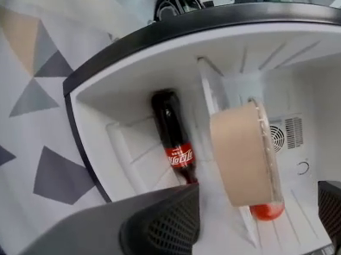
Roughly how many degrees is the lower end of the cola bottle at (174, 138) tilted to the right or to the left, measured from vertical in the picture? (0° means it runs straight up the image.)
18° right
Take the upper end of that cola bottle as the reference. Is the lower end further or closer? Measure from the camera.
further
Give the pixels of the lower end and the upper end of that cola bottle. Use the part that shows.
(192, 183) and (161, 90)
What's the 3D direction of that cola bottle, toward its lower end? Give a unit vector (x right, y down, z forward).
(0.29, 0.95, 0.12)
